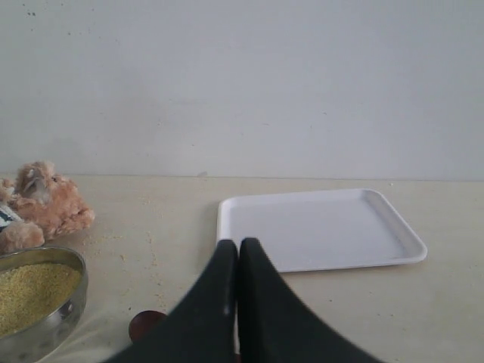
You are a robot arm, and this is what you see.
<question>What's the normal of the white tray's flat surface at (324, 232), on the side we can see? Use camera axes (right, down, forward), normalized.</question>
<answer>x=-0.06, y=-0.90, z=-0.43</answer>
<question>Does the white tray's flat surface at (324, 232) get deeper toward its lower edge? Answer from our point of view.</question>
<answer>no</answer>
